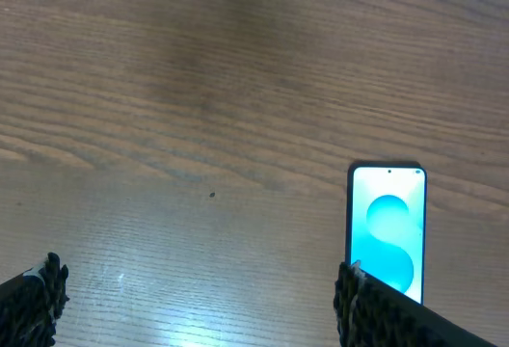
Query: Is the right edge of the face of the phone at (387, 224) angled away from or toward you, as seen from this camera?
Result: Away from me
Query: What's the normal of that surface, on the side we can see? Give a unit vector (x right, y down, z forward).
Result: [0.18, 0.01, -0.98]
